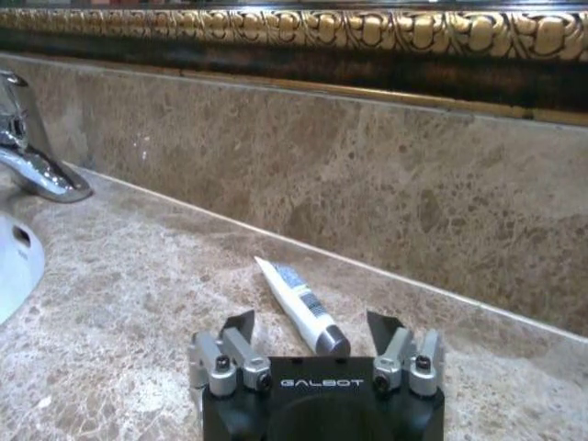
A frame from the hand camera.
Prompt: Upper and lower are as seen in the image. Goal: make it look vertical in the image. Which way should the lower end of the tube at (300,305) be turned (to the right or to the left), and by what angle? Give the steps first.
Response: Ends: lower (344,362); upper (259,251)
Result: Turn it 38° to the left

